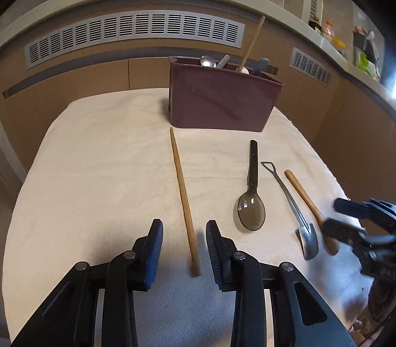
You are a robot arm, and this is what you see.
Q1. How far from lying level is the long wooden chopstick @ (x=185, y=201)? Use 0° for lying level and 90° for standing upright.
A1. 0 degrees

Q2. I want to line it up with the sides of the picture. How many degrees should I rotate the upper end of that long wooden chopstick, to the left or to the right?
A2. Turn it to the right by 11 degrees

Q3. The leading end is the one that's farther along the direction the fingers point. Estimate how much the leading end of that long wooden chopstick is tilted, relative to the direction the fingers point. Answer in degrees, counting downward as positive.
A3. -36

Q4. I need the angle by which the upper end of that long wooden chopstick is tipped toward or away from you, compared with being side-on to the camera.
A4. Away from me by 40 degrees

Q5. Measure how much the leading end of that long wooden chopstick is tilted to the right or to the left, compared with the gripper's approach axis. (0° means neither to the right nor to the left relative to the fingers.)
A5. To the left by 11 degrees

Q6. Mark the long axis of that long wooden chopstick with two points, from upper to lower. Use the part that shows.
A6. (x=171, y=127) and (x=199, y=275)

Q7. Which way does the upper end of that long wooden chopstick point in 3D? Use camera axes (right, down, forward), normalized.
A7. [-0.21, -0.74, 0.64]

